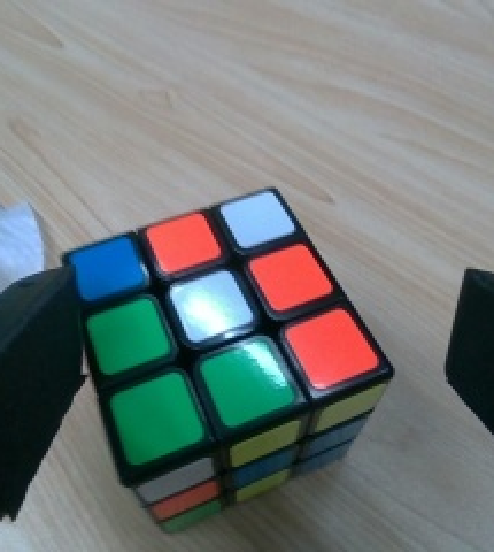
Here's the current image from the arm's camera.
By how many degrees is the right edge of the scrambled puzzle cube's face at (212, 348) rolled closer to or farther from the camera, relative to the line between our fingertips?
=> closer to the camera by 3°
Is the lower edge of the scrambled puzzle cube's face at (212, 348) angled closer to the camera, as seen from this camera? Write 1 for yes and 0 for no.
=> 1
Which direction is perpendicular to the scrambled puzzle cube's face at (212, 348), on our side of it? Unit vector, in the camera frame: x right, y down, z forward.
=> x=0.01, y=-0.54, z=-0.84
